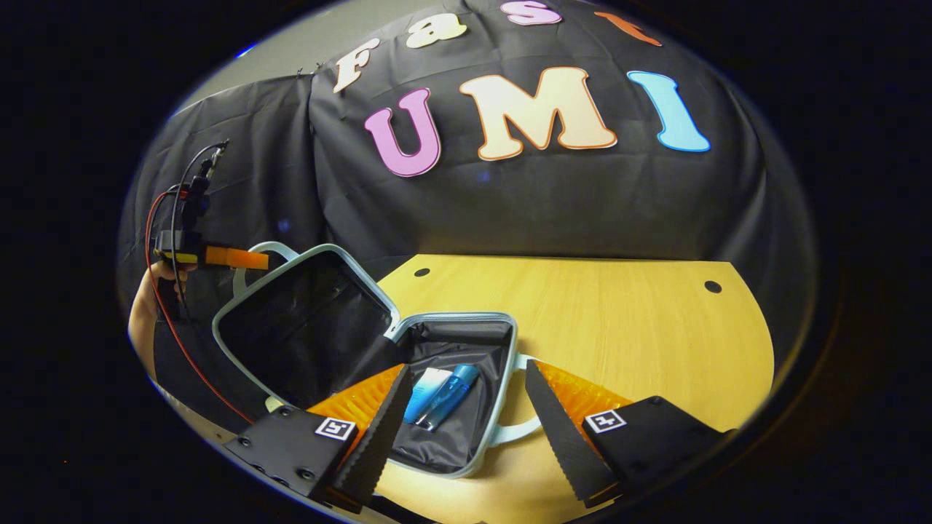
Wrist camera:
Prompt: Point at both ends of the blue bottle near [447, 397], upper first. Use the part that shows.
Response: [471, 365] and [422, 428]

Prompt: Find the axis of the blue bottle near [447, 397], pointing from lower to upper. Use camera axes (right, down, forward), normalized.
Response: [0.50, -0.55, 0.66]

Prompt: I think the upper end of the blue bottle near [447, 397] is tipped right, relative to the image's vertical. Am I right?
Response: Yes

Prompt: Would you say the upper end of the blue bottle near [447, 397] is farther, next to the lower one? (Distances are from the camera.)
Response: Yes

